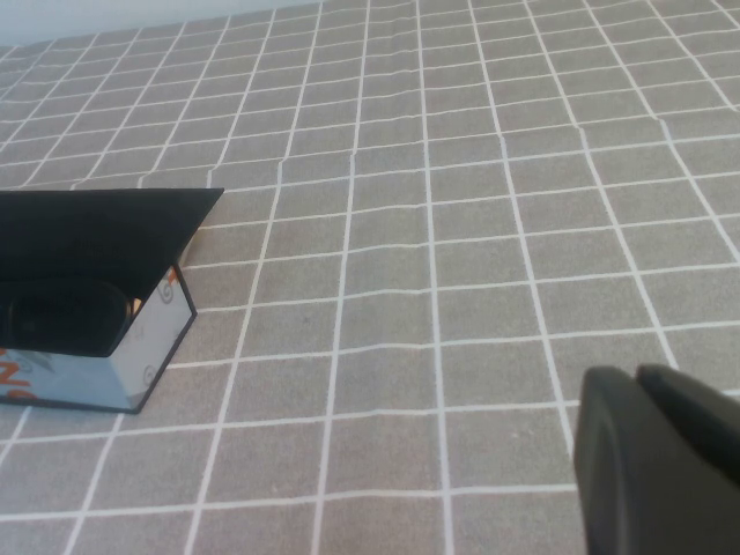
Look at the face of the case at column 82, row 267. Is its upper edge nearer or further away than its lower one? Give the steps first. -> Normal (right, down, forward): (-0.14, -0.77, -0.63)
Result: Further away.
